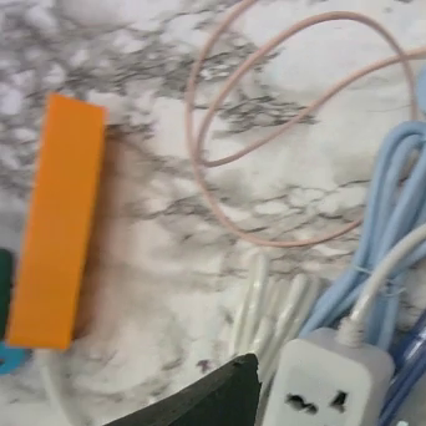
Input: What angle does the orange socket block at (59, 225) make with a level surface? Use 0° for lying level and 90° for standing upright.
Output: 1°
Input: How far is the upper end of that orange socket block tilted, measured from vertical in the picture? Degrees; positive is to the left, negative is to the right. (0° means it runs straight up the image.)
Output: -9
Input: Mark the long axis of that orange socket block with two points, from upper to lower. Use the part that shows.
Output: (79, 101) and (40, 348)
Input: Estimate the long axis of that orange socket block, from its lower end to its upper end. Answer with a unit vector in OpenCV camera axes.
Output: x=0.17, y=-0.97, z=0.15
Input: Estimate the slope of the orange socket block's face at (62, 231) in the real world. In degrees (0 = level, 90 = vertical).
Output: 48°
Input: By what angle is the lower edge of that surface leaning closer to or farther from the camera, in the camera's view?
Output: 4° closer
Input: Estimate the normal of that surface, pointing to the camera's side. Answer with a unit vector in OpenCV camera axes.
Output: x=0.22, y=-0.11, z=-0.97
